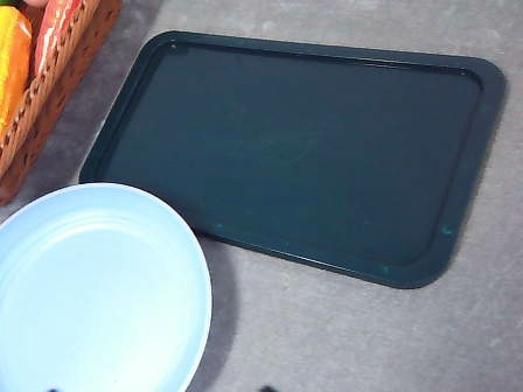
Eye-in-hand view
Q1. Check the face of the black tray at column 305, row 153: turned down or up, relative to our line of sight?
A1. up

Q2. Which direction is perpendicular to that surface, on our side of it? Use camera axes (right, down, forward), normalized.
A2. (-0.17, -0.49, -0.85)

